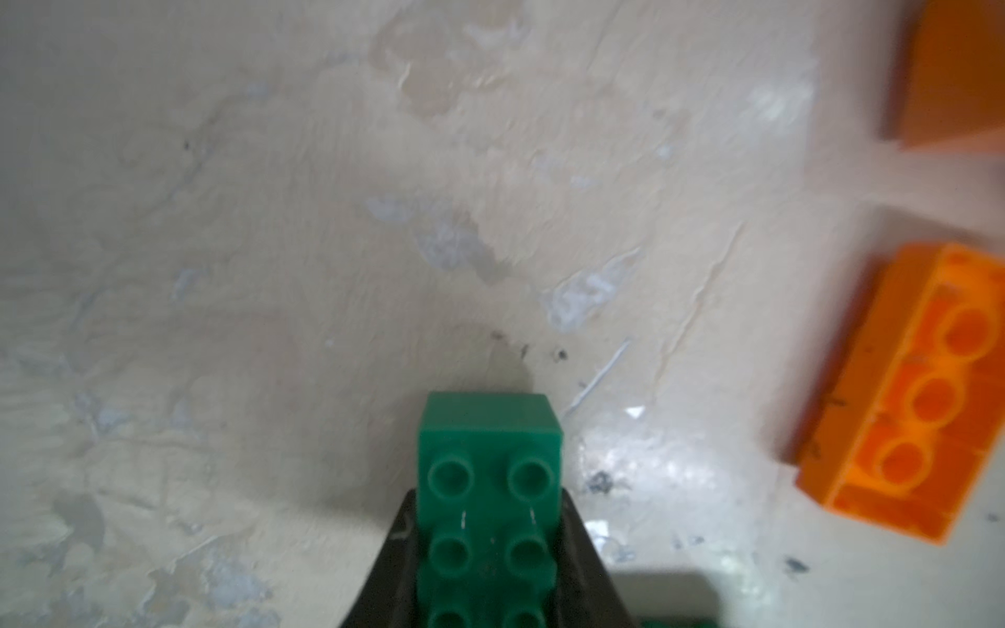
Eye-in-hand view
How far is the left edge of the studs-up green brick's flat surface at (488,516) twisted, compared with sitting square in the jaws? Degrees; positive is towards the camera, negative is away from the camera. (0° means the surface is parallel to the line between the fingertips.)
-1
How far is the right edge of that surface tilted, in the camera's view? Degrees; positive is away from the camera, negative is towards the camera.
1
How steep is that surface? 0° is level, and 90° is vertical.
9°
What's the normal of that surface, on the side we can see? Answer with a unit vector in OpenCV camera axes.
(0.06, 0.02, -1.00)
